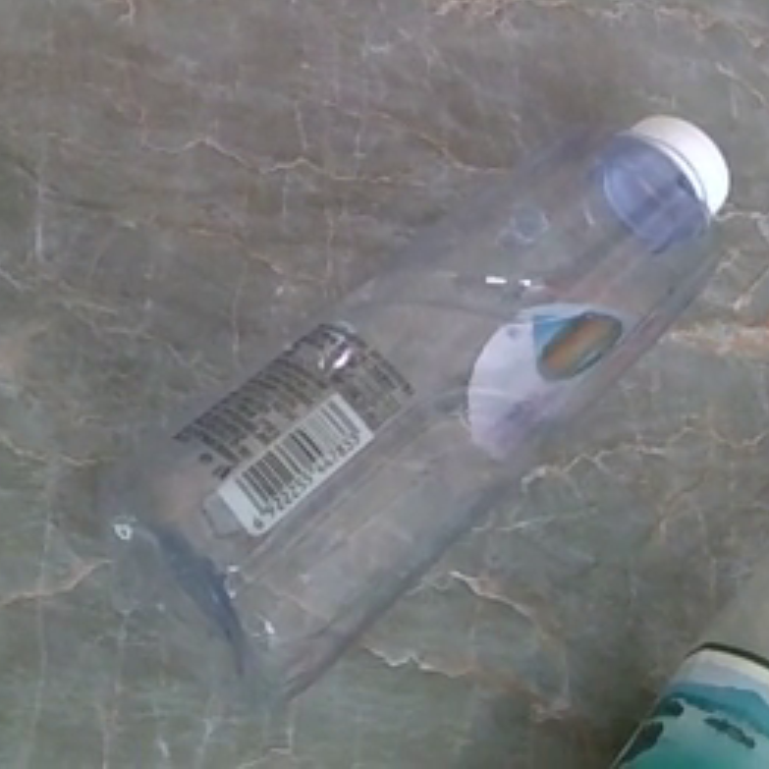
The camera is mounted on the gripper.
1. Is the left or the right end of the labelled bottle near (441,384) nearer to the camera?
the left end
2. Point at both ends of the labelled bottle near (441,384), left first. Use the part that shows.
(162,648) and (703,134)
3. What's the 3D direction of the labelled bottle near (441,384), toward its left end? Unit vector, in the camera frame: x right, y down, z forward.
(-0.66, 0.58, -0.48)
